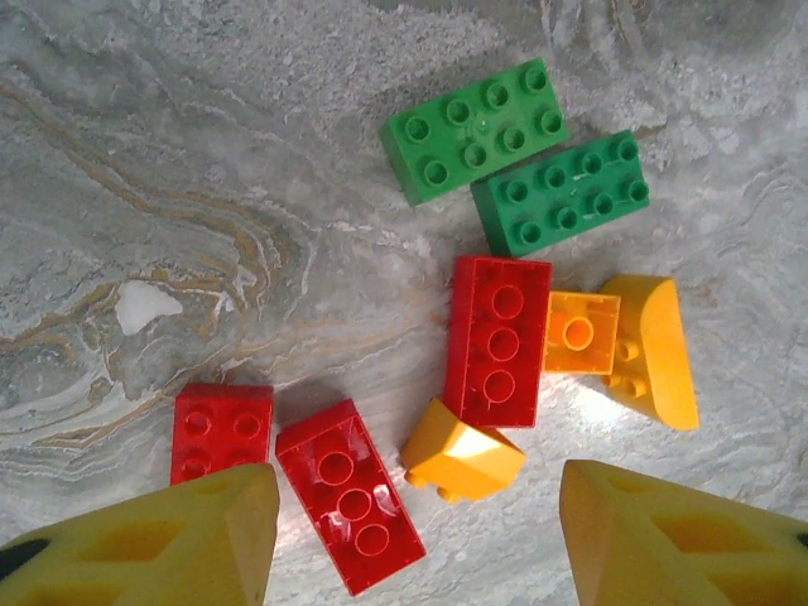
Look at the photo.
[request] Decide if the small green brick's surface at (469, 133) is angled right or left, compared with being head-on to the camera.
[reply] right
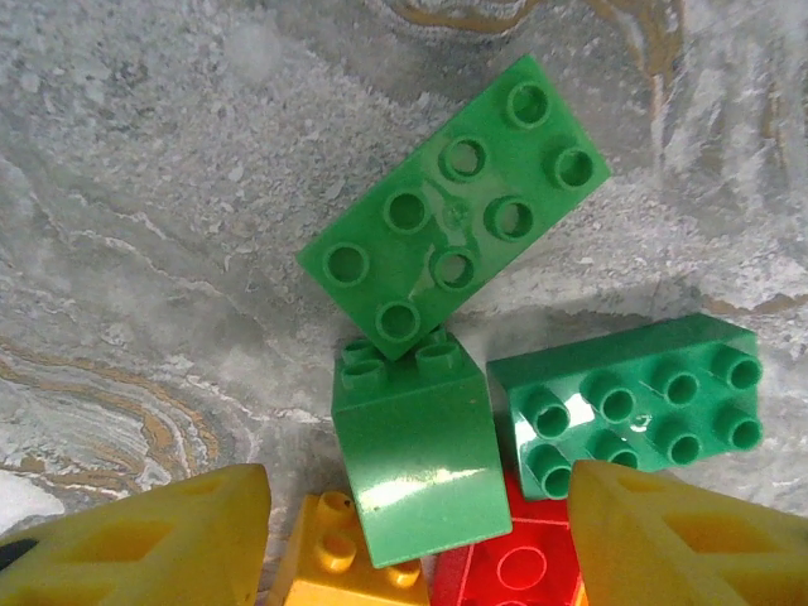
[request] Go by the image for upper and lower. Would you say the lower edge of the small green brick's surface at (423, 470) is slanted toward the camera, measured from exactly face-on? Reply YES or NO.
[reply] NO
